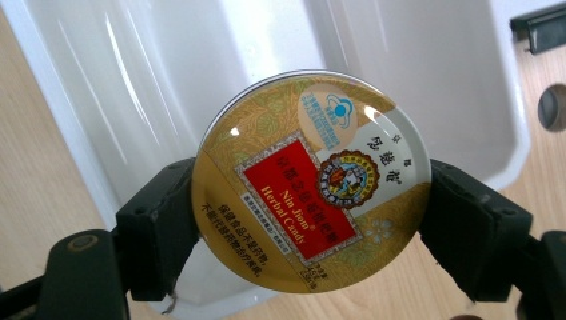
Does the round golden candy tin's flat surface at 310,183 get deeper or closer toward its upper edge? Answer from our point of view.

Closer

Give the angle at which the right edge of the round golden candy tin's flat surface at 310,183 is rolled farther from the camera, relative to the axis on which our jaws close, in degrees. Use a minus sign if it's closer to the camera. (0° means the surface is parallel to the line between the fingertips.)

2

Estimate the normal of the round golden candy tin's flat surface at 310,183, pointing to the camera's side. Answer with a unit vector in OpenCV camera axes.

(0.04, 0.28, -0.96)

